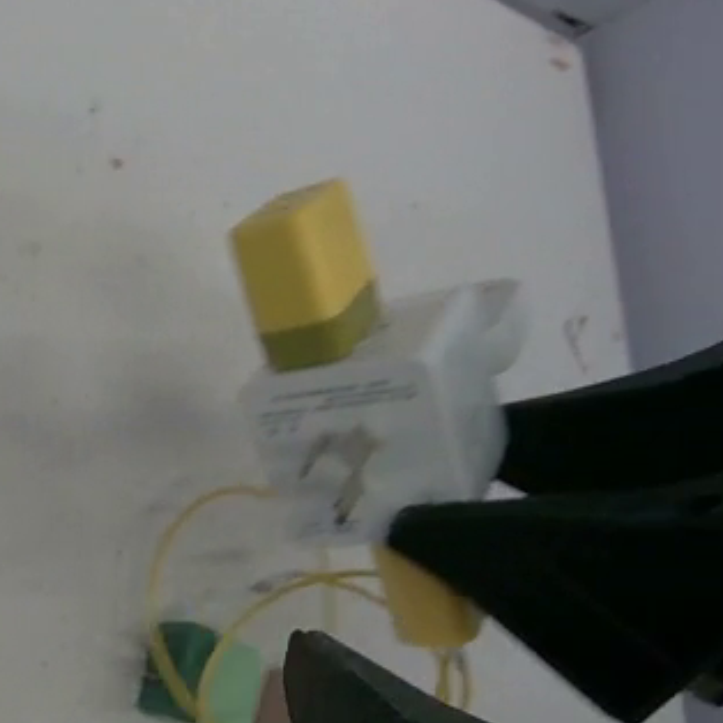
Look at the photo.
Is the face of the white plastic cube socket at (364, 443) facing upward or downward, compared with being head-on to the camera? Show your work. Normal (right, down, forward): [-0.23, 0.33, -0.92]
Result: Downward
